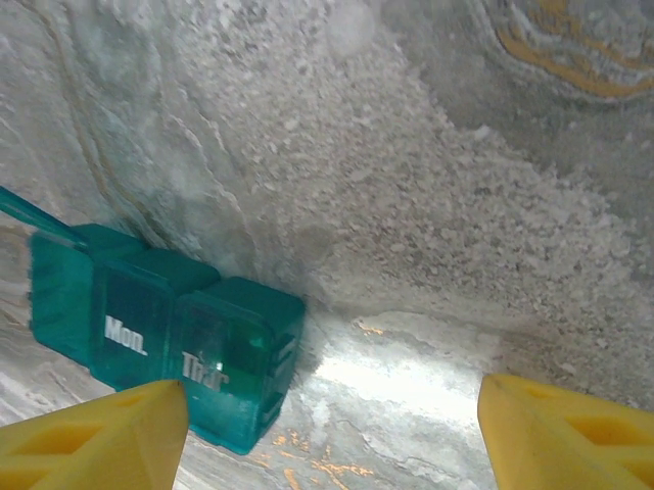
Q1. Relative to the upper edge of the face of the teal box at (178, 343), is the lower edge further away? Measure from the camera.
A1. yes

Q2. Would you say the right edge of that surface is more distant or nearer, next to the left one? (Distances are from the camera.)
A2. nearer

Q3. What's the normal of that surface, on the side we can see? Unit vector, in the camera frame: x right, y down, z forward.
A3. x=-0.35, y=0.18, z=-0.92

